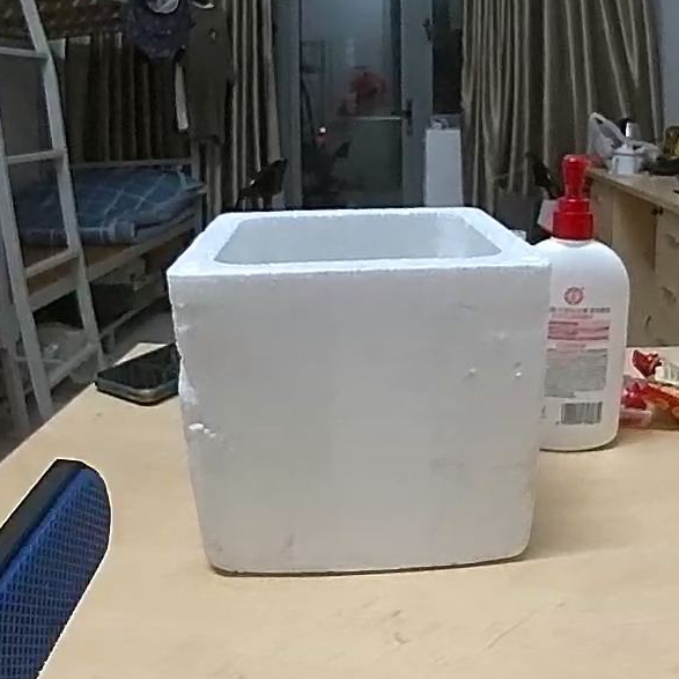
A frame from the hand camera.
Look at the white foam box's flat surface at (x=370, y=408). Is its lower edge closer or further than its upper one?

Further

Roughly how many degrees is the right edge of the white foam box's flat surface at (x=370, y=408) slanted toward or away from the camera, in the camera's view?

Away by 4°

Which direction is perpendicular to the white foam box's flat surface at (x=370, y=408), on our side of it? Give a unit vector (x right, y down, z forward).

(0.02, 0.32, -0.95)

